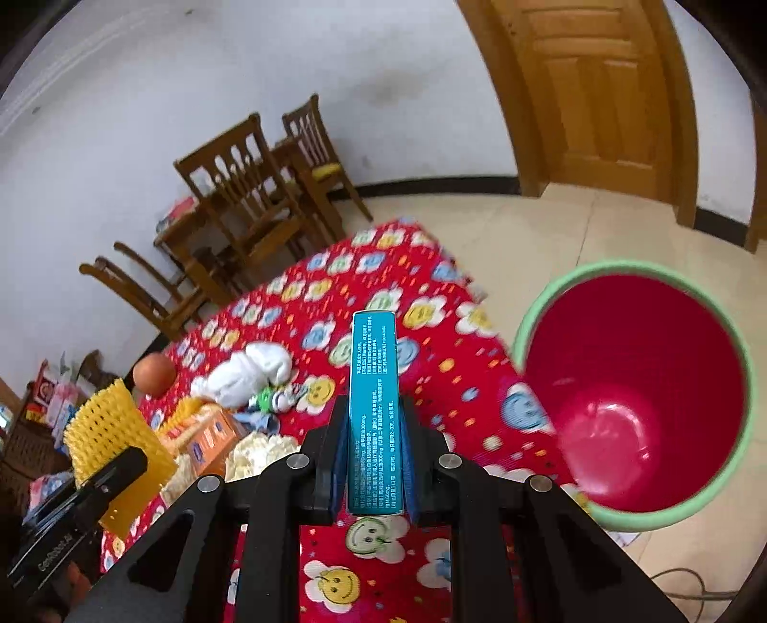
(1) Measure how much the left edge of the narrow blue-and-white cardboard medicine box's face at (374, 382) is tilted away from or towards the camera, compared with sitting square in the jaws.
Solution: Away from the camera by 2 degrees.
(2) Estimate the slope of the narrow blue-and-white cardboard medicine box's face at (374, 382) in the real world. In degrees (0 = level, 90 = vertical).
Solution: 24 degrees.
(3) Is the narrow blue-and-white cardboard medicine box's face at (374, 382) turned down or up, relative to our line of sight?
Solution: Up.
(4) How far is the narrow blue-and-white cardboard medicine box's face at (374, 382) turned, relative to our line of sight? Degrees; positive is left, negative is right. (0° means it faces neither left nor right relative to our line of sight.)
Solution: 2
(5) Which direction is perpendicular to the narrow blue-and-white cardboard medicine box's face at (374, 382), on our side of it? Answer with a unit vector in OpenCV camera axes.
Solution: [-0.01, -0.63, -0.77]
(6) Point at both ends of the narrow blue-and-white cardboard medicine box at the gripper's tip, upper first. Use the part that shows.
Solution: (375, 311) and (377, 515)
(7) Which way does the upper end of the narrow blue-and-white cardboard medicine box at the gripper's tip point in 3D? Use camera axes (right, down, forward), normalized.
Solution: [-0.02, -0.79, 0.61]
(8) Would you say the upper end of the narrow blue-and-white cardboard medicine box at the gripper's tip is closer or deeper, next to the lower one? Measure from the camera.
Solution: Deeper.
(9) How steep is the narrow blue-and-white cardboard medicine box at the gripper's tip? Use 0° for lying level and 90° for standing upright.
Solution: 10 degrees.
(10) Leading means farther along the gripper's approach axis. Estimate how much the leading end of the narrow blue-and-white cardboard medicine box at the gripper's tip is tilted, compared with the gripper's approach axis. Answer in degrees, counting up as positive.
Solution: 40
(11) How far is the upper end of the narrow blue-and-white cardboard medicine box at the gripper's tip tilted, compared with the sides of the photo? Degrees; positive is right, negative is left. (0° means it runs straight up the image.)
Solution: -1
